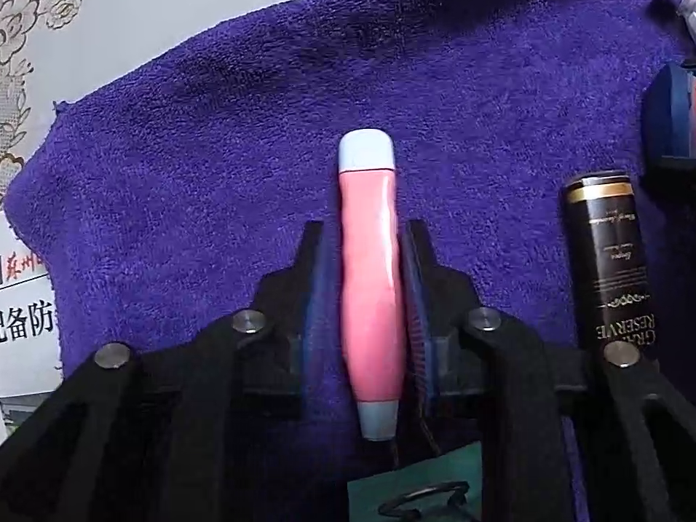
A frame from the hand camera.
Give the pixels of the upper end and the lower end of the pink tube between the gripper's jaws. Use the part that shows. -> [365, 129] and [377, 440]
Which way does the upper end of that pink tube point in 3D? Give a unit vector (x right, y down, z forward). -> [-0.02, -0.98, 0.18]
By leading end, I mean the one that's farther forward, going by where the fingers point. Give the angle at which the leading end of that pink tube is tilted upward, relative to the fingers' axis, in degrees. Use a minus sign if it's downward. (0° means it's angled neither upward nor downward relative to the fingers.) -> 47
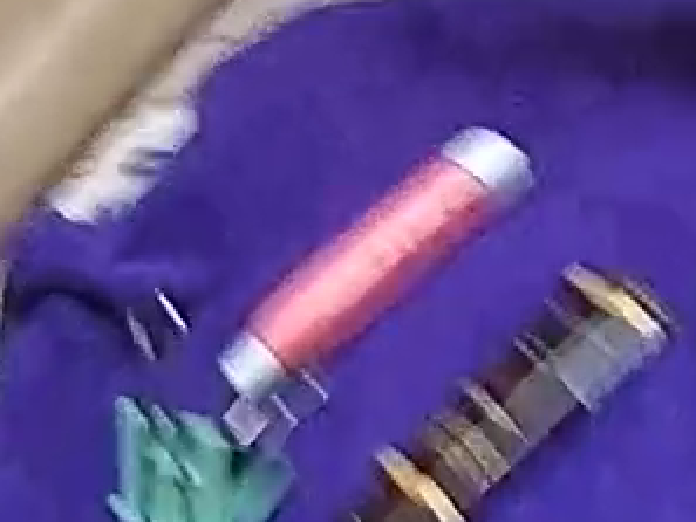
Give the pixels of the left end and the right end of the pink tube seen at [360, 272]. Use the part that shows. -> [211, 406] and [515, 144]
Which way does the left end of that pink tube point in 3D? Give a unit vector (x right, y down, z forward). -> [-0.76, 0.62, -0.21]
